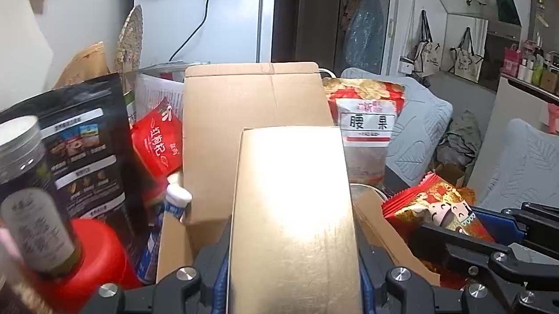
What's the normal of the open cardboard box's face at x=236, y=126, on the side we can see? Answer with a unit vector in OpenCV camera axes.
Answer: x=0.19, y=-0.38, z=-0.91
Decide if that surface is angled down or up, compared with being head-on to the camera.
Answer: Up
